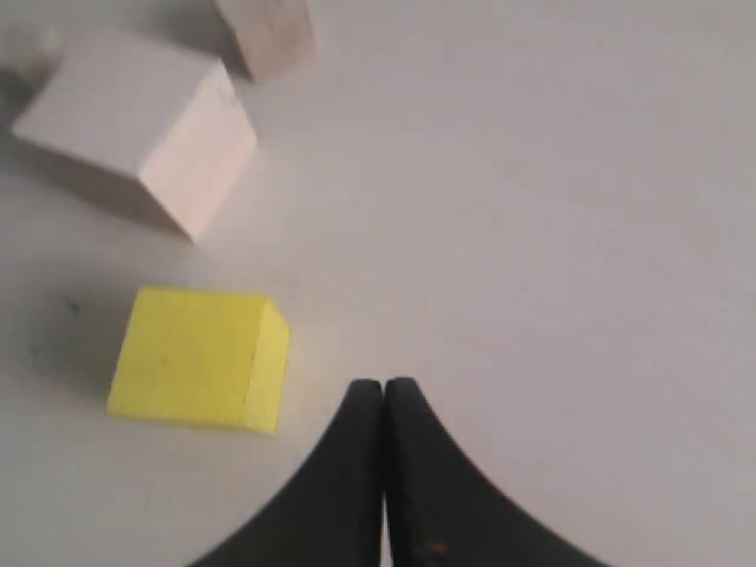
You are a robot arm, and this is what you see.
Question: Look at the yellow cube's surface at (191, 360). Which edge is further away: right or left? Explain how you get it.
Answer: Normal (right, down, forward): (-0.08, -0.38, -0.92)
Result: Left

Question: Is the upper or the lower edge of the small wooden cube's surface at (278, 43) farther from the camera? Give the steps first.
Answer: Normal (right, down, forward): (0.46, 0.83, -0.32)
Result: Lower

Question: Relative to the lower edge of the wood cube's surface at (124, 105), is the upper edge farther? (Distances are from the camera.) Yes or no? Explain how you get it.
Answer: Normal (right, down, forward): (-0.06, -0.40, -0.92)
Result: Yes

